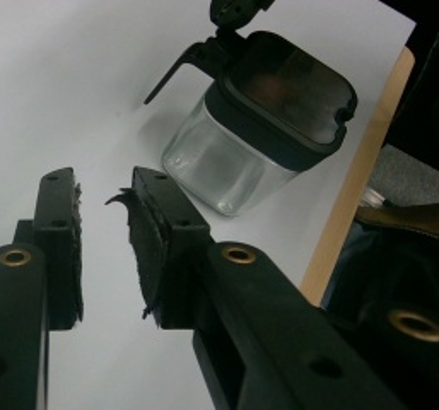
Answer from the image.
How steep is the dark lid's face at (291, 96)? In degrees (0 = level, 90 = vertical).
3 degrees
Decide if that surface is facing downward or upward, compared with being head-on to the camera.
Up
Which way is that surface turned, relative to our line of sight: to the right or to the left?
Right
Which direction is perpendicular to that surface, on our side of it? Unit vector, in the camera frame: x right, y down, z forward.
x=0.48, y=-0.43, z=-0.76
